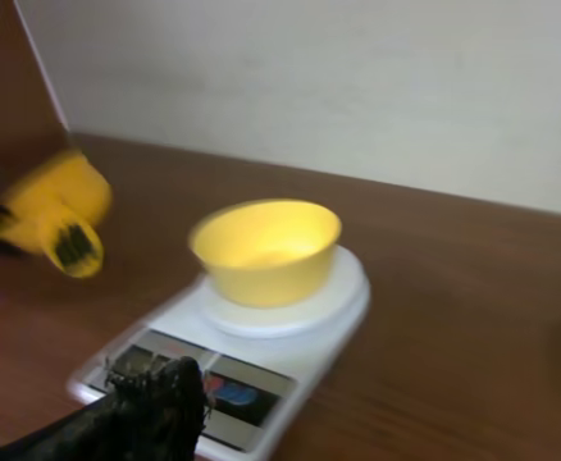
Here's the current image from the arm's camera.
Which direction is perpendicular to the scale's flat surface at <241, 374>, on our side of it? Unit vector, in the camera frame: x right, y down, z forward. (-0.15, -0.84, -0.53)
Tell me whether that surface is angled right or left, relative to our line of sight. Left.
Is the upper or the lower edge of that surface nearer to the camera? The lower edge.
